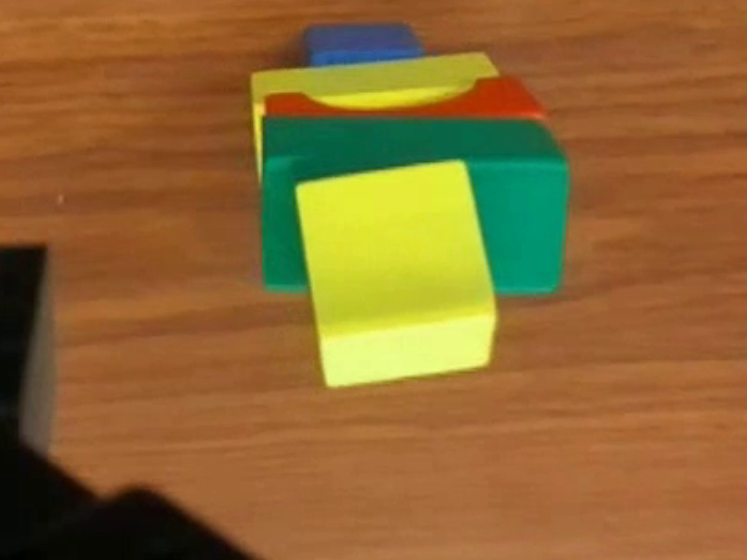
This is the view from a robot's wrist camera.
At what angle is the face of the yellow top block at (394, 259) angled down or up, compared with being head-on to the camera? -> 25 degrees up.
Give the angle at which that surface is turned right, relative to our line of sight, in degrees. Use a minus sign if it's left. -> -5
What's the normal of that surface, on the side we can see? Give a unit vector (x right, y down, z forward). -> (-0.10, -0.41, -0.91)
